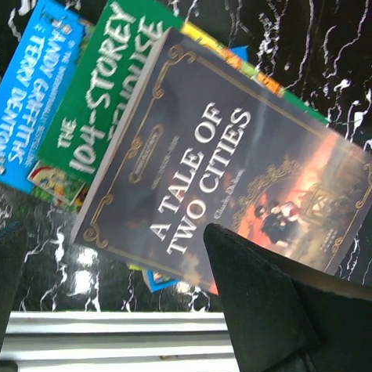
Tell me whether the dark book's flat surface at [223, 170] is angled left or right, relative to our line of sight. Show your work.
Normal (right, down, forward): (0.41, 0.21, -0.89)
Result: Right.
